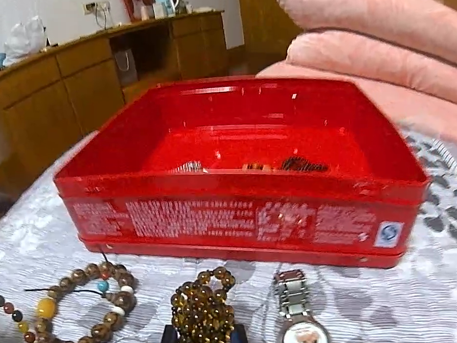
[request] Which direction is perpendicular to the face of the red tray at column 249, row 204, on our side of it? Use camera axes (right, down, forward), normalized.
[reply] [-0.14, 0.50, -0.85]
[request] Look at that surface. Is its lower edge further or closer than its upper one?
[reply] further
